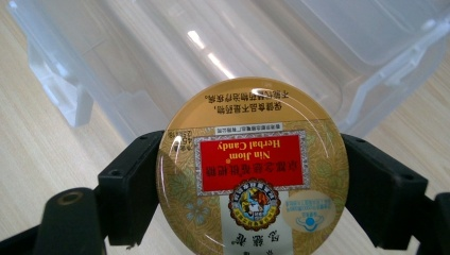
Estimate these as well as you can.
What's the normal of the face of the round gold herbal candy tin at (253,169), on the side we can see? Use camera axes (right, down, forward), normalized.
(-0.01, -0.09, -1.00)

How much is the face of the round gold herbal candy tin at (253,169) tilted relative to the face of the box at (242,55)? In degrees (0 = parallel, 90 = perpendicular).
7 deg

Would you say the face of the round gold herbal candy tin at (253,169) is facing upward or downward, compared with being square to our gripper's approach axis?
up

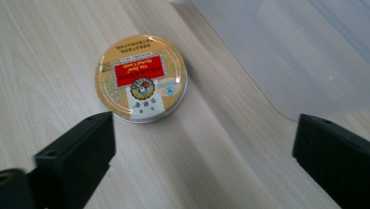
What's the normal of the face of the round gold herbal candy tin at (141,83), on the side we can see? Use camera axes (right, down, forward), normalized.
(-0.01, -0.26, -0.96)

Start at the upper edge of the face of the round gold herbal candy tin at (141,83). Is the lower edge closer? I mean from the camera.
yep

